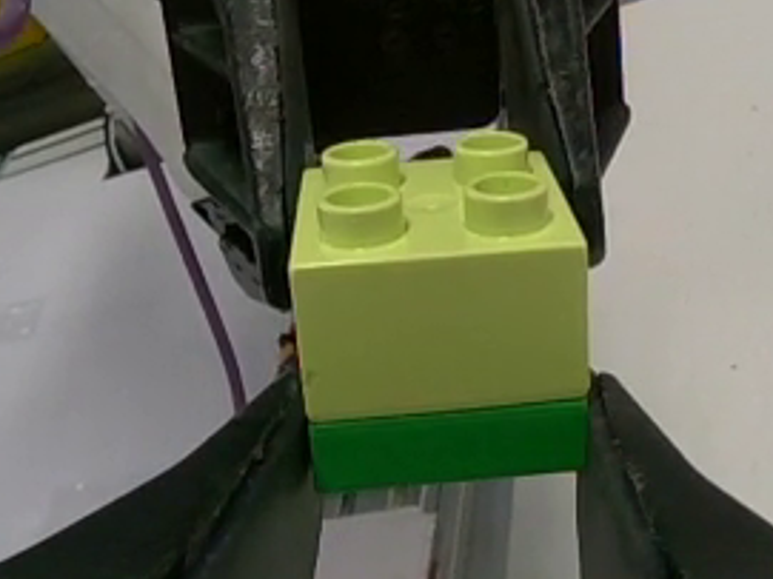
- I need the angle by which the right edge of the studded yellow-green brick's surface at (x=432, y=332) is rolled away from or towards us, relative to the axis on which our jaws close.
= Away by 5°
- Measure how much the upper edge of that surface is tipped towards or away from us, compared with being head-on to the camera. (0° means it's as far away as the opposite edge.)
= Towards by 29°
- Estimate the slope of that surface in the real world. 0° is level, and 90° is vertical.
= 76°
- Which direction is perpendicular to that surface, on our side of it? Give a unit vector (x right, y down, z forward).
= [-0.01, 0.45, -0.89]
